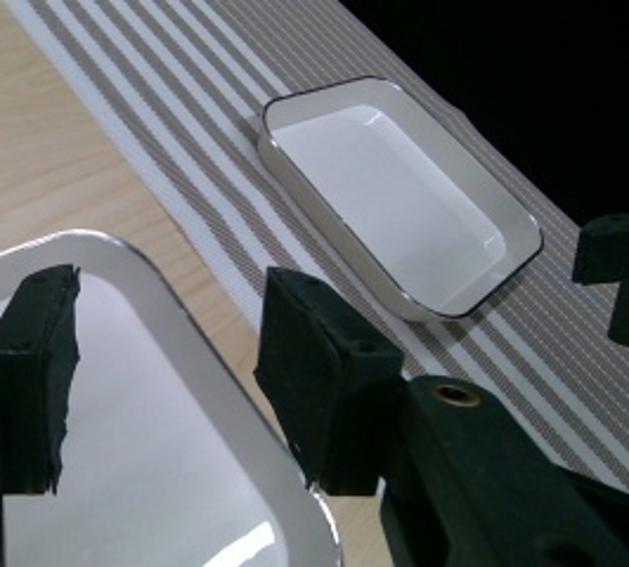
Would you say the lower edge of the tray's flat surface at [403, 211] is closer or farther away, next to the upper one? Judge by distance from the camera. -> closer
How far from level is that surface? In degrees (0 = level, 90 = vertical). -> 1 degree
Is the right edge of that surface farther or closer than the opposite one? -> farther
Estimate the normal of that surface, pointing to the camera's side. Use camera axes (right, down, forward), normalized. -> (0.57, -0.51, -0.65)
